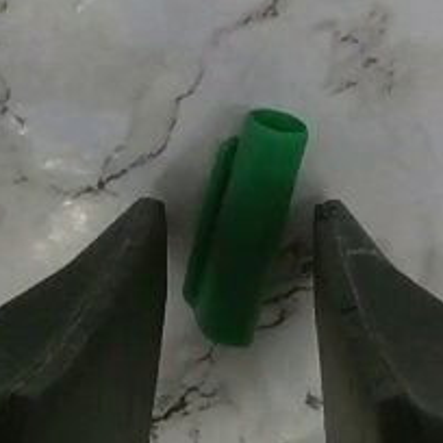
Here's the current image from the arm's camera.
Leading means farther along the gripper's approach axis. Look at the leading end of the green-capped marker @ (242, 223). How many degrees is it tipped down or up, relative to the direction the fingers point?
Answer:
60° up
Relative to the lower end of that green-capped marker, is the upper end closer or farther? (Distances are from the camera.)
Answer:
closer
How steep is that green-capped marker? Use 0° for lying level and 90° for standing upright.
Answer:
1°
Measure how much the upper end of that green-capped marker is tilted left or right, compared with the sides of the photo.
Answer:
15° right
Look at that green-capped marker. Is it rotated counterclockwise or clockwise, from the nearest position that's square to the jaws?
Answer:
clockwise
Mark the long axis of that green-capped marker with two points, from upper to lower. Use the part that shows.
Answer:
(273, 110) and (210, 341)
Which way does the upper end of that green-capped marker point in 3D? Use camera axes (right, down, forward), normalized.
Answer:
x=0.22, y=-0.86, z=-0.47
